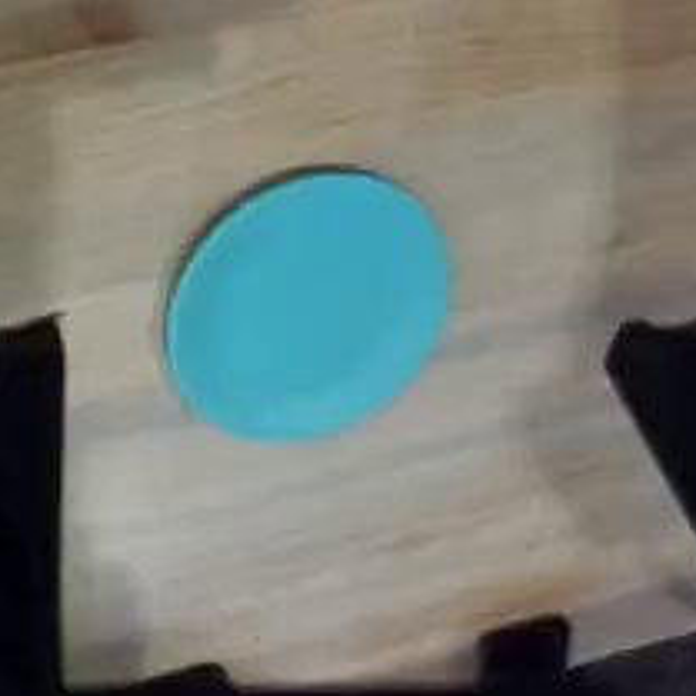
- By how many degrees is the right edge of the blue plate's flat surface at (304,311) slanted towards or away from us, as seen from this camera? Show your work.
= Normal (right, down, forward): [0.41, 0.48, -0.77]
Result: Away by 26 deg
